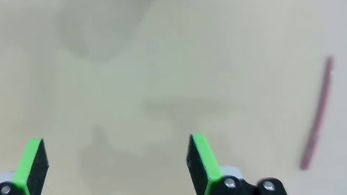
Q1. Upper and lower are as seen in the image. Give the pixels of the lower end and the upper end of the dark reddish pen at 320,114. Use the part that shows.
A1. 303,169 and 331,56

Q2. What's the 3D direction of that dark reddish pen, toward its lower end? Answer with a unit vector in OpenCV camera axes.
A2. x=-0.31, y=0.95, z=-0.03

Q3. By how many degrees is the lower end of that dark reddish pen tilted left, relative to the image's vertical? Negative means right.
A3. 14

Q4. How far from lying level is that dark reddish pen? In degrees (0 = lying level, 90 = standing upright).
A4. 1 degree

